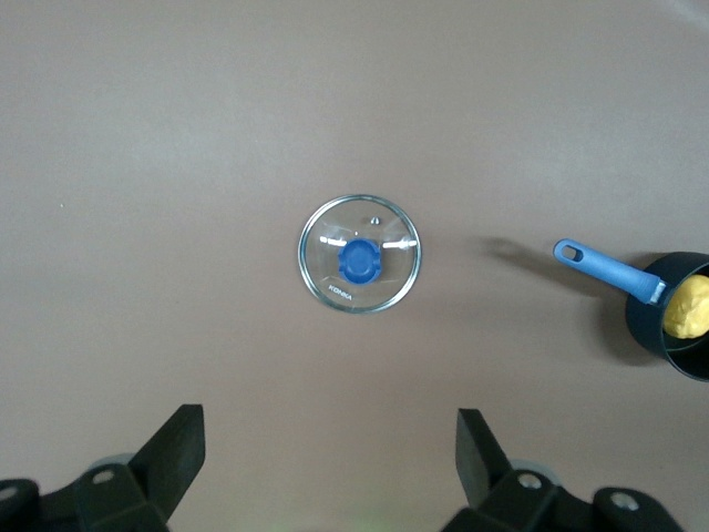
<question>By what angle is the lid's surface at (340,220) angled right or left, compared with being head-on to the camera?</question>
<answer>Left by 2°</answer>
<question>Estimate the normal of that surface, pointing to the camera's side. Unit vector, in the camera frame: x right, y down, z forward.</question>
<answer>x=0.00, y=0.17, z=-0.98</answer>
